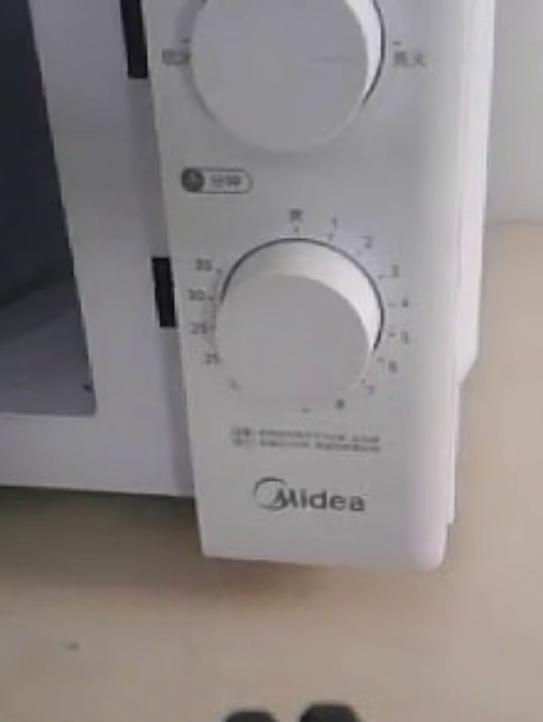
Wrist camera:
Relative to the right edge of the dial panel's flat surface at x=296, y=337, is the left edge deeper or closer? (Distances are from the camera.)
Deeper
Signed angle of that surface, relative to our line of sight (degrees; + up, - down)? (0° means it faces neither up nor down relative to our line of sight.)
-30
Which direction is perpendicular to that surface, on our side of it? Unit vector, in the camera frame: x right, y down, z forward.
(-0.28, 0.50, -0.82)
